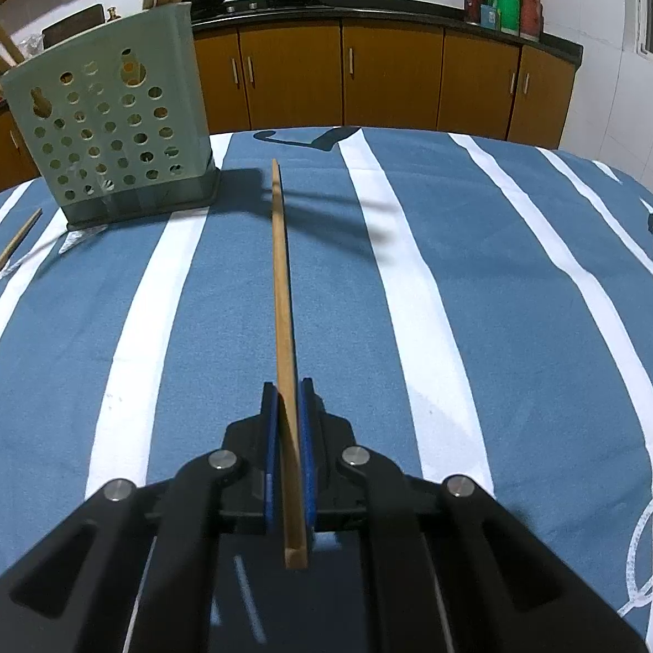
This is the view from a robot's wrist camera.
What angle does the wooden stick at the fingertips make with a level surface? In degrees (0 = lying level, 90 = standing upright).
2 degrees
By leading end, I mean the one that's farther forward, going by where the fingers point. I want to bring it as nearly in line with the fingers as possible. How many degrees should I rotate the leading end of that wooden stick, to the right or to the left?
turn it 3 degrees right
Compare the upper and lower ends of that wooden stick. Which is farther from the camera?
upper
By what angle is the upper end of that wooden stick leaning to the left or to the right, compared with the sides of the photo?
3 degrees left
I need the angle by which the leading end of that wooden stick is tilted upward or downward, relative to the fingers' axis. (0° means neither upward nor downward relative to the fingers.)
34 degrees up
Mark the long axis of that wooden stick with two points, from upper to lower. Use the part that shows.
(275, 159) and (297, 568)
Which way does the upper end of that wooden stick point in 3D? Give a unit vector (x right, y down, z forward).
x=-0.12, y=-0.78, z=0.62
